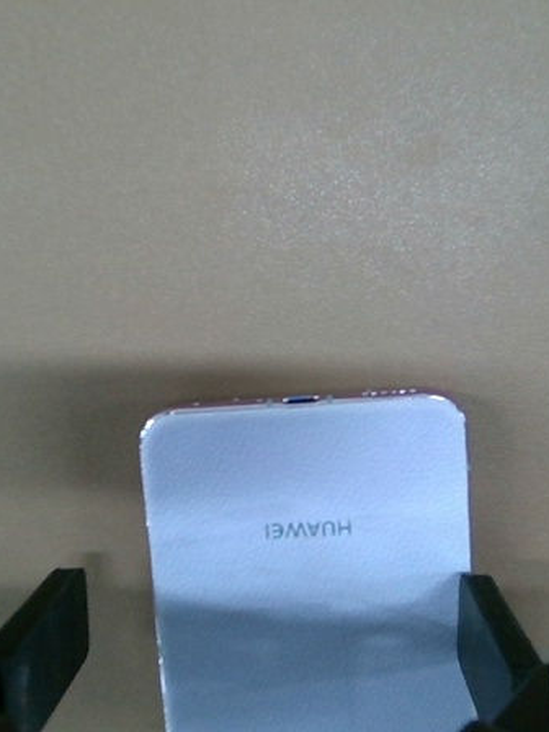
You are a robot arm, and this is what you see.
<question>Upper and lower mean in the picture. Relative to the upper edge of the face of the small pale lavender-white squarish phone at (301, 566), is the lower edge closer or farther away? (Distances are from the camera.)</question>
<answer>Farther away</answer>
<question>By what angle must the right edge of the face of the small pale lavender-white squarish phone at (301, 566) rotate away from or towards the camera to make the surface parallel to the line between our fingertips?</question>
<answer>Turn it towards the camera by 1 deg</answer>
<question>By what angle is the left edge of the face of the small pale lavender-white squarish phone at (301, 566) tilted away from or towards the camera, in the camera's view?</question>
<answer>0 deg</answer>
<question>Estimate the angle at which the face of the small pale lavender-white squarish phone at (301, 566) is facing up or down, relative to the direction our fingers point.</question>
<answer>0 deg</answer>
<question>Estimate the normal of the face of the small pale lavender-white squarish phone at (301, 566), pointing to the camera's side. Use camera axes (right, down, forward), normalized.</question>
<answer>x=-0.05, y=0.12, z=-0.99</answer>
